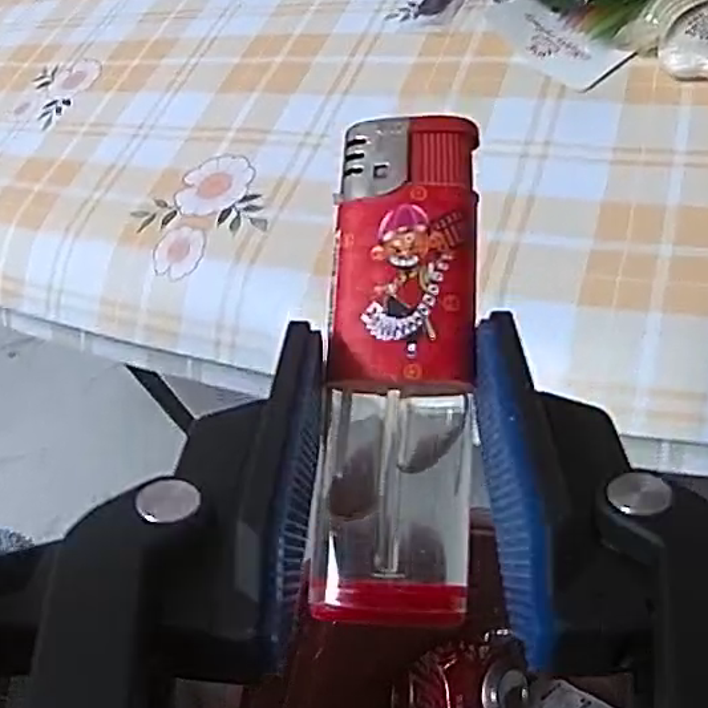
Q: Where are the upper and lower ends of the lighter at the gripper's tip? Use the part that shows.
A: (410, 114) and (394, 624)
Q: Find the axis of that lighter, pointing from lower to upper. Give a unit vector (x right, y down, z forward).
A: (0.05, -0.97, 0.24)
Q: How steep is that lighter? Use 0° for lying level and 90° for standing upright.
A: 17 degrees
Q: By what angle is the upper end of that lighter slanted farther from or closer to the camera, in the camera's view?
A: 14 degrees farther
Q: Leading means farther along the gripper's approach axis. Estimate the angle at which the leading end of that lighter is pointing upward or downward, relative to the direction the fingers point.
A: 47 degrees up
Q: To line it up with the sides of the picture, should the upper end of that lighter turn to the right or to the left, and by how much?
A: turn it 2 degrees left
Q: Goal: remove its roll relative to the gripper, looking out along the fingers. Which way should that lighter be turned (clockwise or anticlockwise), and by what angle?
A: turn it 2 degrees anticlockwise
